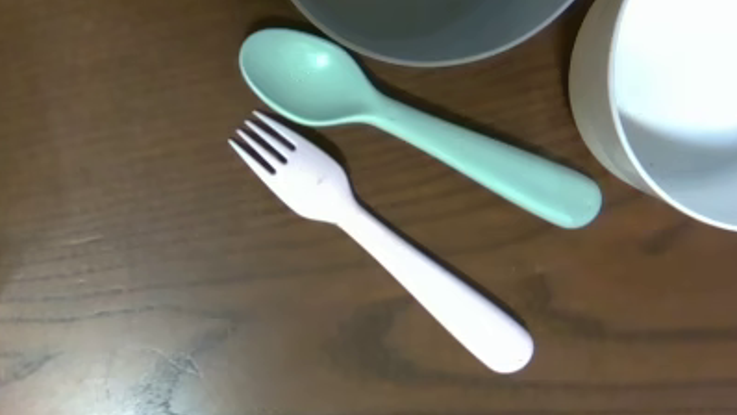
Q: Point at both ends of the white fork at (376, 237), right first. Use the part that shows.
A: (524, 364) and (243, 123)
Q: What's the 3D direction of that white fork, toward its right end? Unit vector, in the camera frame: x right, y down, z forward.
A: (0.72, 0.64, 0.26)
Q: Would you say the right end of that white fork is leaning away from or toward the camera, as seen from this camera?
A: Away
